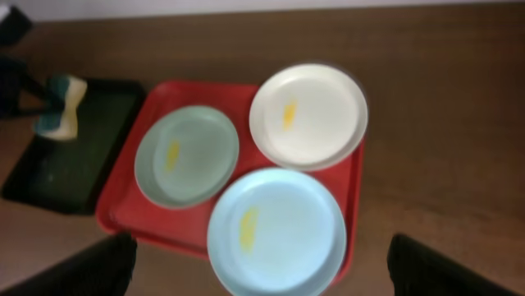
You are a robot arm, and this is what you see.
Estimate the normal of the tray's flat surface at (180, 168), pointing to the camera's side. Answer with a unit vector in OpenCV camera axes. (-0.17, -0.44, -0.88)
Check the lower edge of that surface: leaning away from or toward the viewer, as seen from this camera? Toward the viewer
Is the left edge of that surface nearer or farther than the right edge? Farther
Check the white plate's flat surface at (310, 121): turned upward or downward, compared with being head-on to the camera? Upward
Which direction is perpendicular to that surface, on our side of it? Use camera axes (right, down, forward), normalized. (-0.18, -0.32, -0.93)
